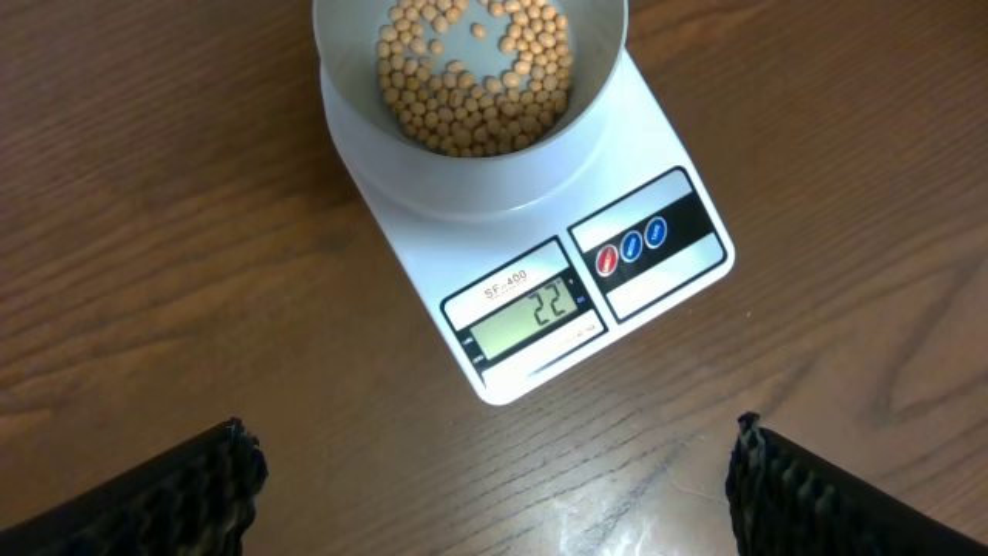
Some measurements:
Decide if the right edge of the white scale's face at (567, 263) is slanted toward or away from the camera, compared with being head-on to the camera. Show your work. Normal (right, down, forward): x=0.08, y=0.04, z=-1.00
Result: away
